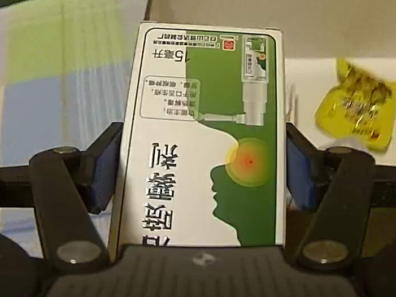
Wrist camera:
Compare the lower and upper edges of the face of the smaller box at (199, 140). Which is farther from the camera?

Upper.

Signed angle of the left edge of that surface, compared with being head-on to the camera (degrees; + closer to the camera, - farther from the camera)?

0

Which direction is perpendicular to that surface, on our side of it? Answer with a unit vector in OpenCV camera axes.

x=-0.01, y=-0.24, z=-0.97

